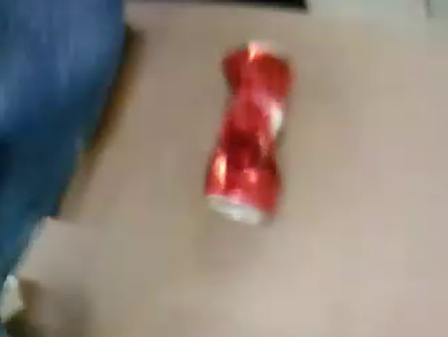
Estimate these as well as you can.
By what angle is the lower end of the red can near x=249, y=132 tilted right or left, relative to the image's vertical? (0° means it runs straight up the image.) Left by 7 degrees.
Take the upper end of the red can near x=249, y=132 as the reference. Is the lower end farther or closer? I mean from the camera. Closer.
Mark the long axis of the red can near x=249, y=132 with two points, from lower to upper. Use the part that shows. x=236, y=221 and x=259, y=43
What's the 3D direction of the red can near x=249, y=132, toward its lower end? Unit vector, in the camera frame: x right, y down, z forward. [-0.17, 0.94, -0.30]
